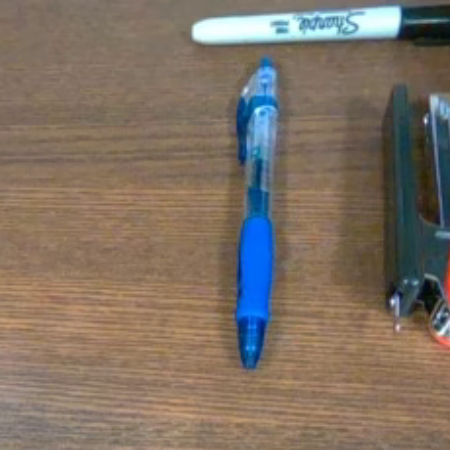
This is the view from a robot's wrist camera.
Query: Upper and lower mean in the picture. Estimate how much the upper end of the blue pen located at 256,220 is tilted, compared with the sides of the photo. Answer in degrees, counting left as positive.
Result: -1
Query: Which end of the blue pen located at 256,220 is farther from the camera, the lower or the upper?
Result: upper
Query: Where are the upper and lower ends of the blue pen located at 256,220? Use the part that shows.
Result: 257,58 and 254,369
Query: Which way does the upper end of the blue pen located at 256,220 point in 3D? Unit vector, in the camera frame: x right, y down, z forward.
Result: (0.02, -0.74, 0.67)
